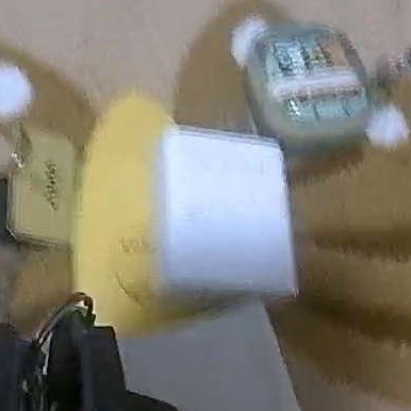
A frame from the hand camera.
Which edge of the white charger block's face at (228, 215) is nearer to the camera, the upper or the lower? lower
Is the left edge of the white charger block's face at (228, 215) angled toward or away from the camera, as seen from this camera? toward
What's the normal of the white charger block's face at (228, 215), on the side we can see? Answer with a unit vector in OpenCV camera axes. (0.34, -0.37, -0.86)
